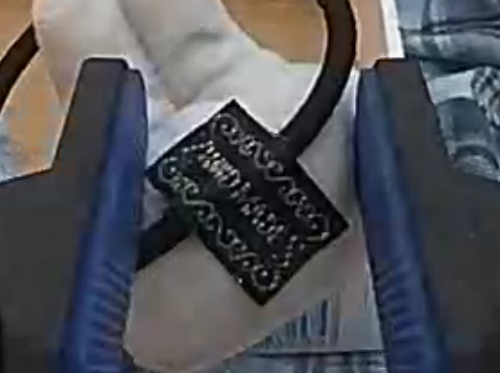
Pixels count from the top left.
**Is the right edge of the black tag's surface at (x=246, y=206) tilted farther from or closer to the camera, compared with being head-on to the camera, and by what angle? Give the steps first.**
Normal (right, down, forward): x=0.12, y=0.00, z=-0.99
Result: 7 degrees farther from the camera.

